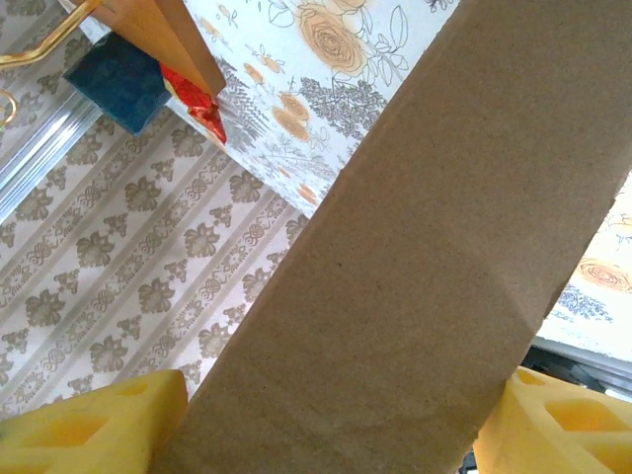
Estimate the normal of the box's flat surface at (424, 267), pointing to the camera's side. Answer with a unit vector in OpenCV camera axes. [0.11, 0.03, -0.99]
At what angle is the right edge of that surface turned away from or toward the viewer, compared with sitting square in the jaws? 7° away
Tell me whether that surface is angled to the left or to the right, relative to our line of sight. Right
